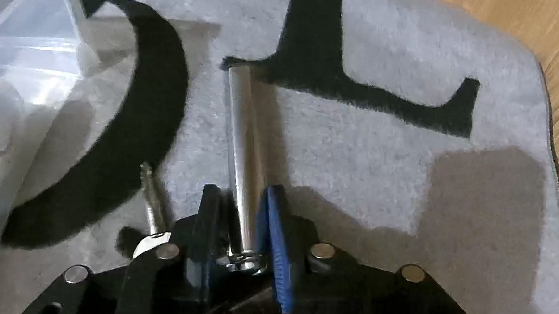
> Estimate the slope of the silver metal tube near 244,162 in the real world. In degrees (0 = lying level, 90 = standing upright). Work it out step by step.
Ends: upper 239,64; lower 249,260
Axis, lower to upper (right, down, forward): x=-0.11, y=-0.87, z=0.49
Up: x=0.12, y=-0.47, z=-0.88
Result: 2 degrees.
